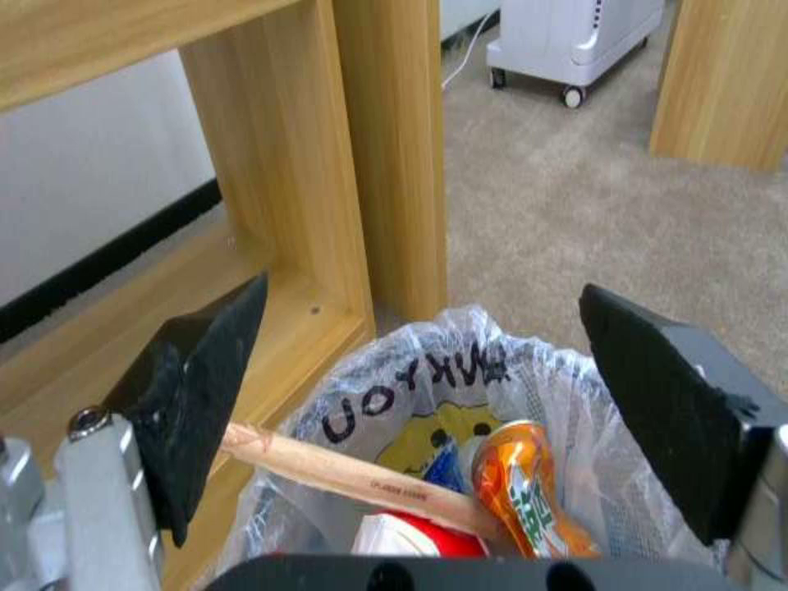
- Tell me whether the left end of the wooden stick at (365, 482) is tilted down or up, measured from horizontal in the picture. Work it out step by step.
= Ends: left (223, 437); right (507, 526)
Result: up
